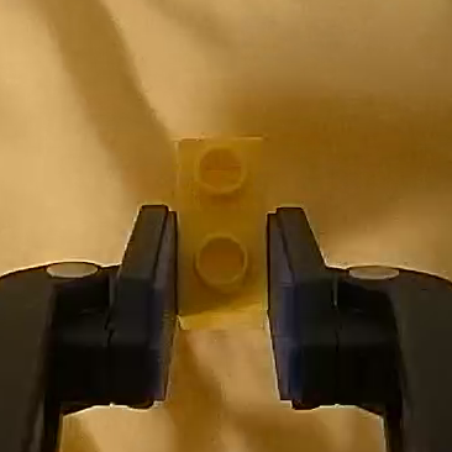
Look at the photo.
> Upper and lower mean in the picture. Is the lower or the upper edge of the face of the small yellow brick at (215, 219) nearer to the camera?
lower
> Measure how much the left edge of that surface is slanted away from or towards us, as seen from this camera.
2° away
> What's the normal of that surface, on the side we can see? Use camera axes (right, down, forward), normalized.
[-0.02, -0.40, -0.92]
